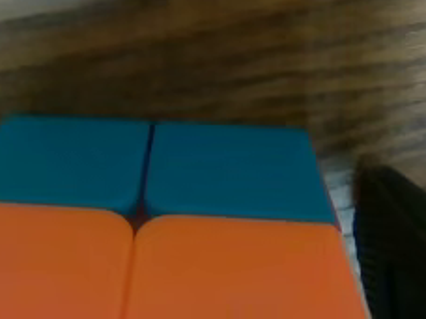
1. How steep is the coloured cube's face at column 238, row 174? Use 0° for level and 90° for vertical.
88 degrees
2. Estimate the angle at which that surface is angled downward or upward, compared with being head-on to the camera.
60 degrees up
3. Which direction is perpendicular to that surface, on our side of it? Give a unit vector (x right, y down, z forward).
x=0.06, y=-0.88, z=-0.48
